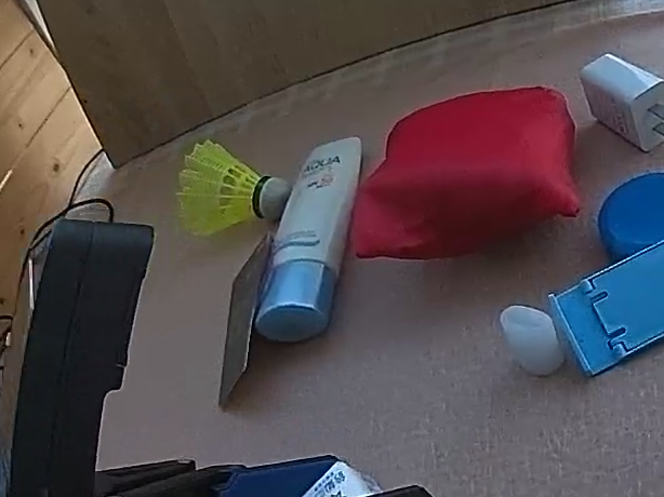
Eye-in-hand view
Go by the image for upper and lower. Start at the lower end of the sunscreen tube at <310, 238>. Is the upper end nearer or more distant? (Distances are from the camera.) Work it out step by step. Ends: upper <342, 133>; lower <286, 345>
Axis, lower to upper (right, down, forward): (0.17, -0.73, 0.66)
Result: more distant
